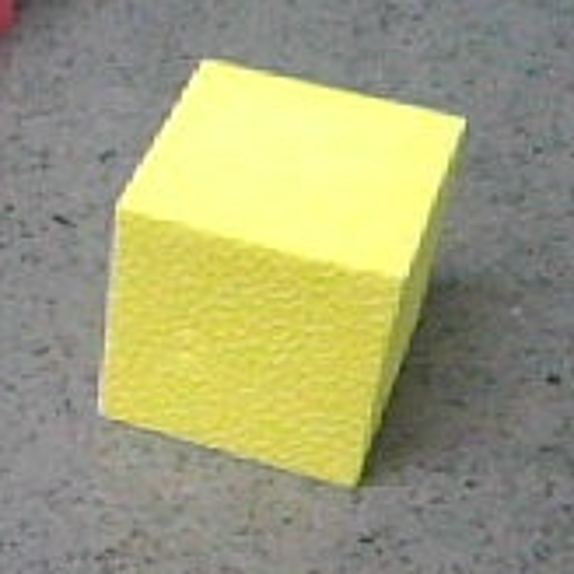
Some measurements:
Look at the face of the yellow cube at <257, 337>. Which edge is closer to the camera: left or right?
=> Right
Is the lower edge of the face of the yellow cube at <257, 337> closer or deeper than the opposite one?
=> Deeper
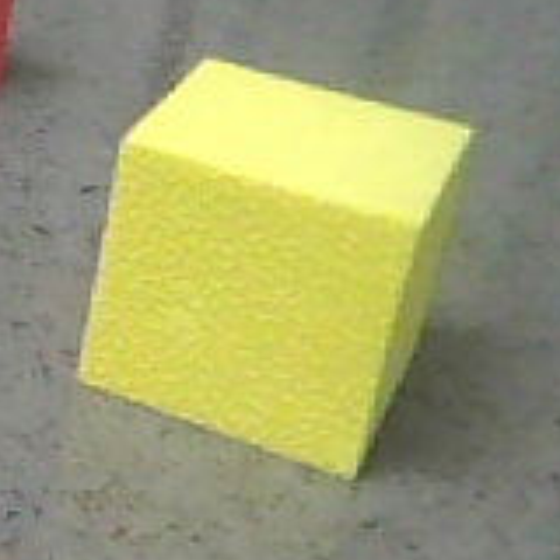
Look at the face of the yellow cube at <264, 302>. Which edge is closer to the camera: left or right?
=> Right
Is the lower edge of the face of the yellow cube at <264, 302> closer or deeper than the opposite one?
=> Deeper
